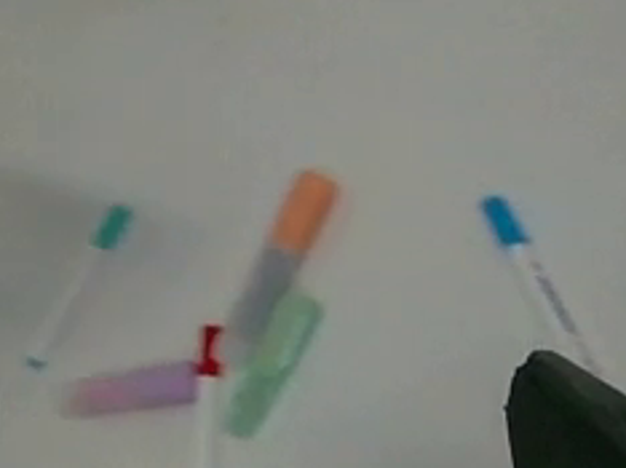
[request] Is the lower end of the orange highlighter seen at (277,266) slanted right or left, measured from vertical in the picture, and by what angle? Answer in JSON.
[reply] {"direction": "left", "degrees": 28}
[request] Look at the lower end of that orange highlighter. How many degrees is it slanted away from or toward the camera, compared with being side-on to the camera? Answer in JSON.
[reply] {"direction": "away", "degrees": 13}
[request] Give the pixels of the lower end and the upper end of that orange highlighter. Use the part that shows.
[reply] (228,358) and (325,175)
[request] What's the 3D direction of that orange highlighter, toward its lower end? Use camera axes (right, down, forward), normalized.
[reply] x=-0.46, y=0.87, z=0.18
